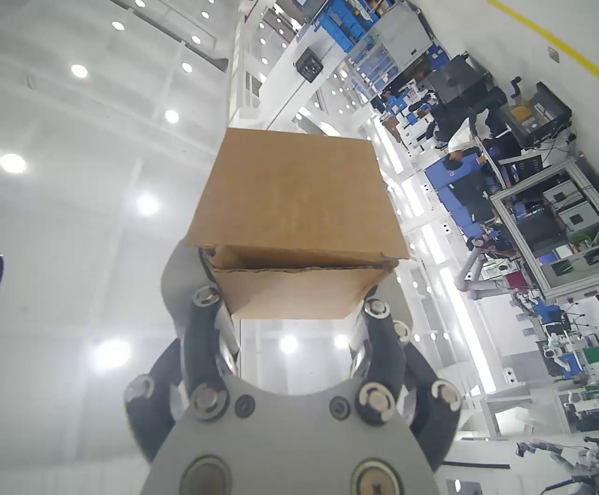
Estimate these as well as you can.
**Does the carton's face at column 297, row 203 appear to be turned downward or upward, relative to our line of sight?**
upward

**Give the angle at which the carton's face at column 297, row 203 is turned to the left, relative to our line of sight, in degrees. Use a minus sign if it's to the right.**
-8

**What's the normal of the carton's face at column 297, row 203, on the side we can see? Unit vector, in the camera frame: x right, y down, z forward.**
x=0.11, y=-0.55, z=-0.83

